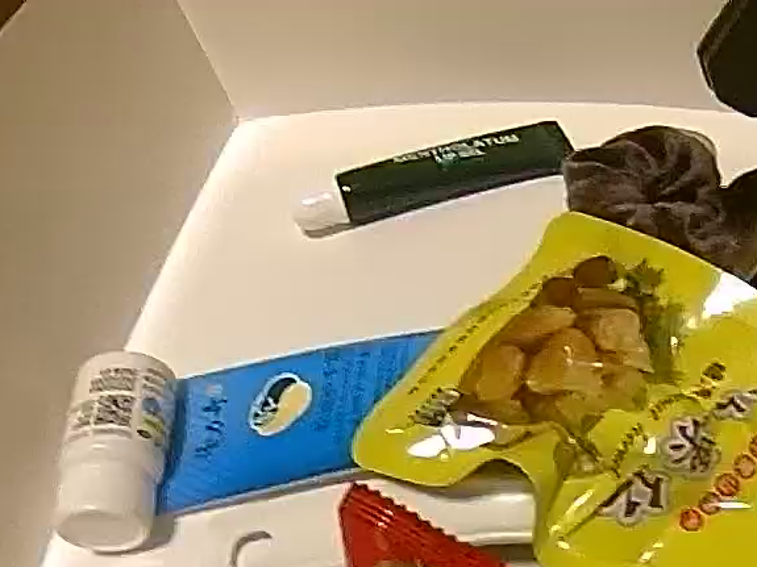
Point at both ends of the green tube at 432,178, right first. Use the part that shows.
571,142 and 296,223
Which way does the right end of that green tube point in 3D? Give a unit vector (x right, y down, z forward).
x=0.95, y=-0.32, z=-0.02
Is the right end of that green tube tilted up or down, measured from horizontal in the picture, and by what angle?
up by 16 degrees
